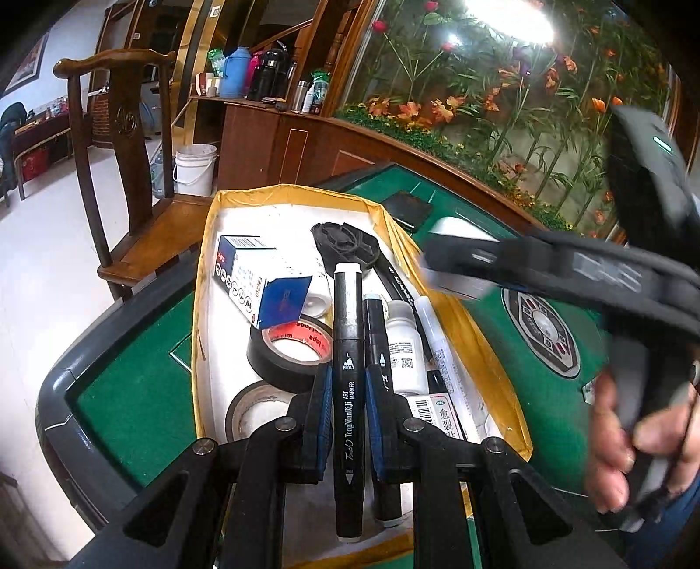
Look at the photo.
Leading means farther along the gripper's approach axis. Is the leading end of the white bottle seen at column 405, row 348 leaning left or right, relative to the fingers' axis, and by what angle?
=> Right by 2°
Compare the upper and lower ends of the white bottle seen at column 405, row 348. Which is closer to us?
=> The lower end
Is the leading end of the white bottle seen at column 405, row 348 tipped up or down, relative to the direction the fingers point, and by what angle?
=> Up by 26°
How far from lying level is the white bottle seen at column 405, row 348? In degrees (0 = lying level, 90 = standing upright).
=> 3°
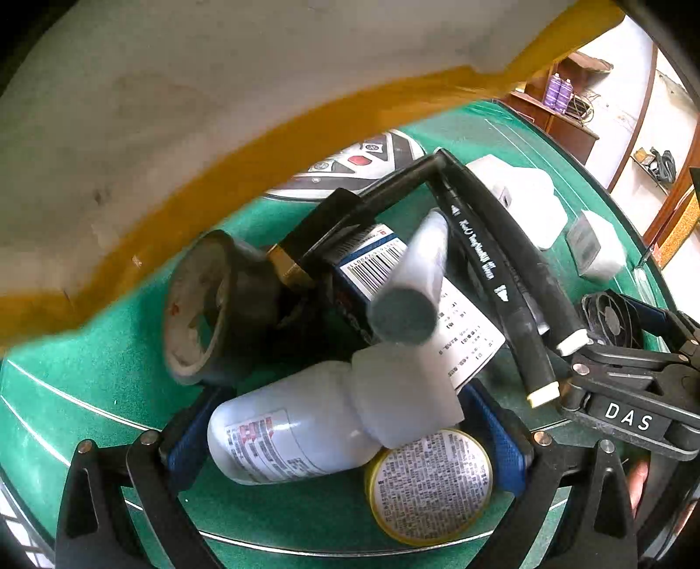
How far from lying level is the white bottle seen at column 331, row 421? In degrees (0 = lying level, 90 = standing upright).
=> 16°
